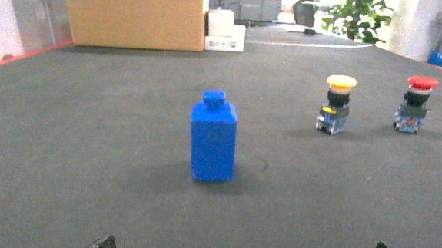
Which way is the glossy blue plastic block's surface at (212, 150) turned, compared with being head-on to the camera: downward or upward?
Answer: Down
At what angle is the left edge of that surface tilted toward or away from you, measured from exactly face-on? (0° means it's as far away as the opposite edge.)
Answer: 1 degree toward
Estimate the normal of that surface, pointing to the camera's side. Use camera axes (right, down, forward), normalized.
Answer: (0.03, 0.35, -0.94)
